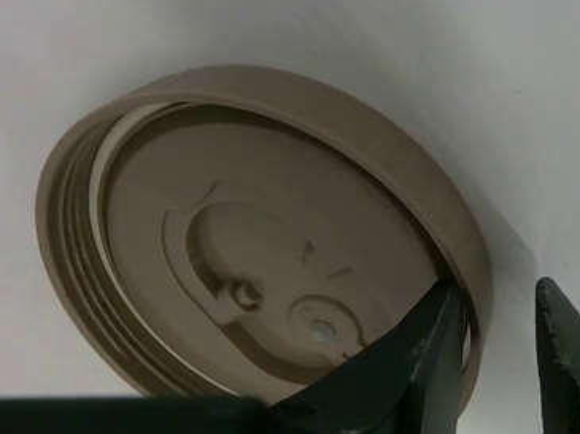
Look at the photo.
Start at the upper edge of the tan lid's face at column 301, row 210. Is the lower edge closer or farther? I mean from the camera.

Farther

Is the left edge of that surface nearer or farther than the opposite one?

Farther

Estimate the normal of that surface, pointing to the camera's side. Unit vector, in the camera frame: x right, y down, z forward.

(-0.45, 0.55, -0.71)

